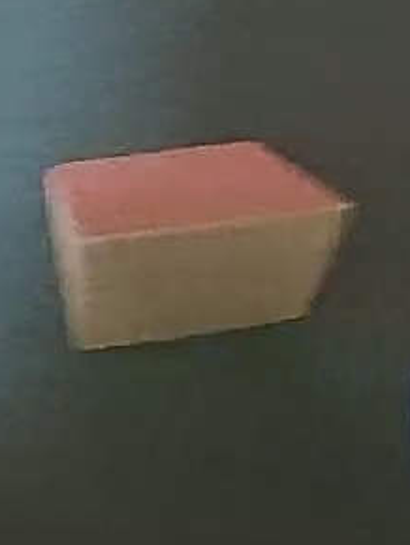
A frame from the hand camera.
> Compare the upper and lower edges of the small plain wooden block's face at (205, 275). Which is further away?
lower
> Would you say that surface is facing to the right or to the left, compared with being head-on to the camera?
right
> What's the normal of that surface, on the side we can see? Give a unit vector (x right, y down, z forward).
x=0.20, y=0.77, z=-0.60
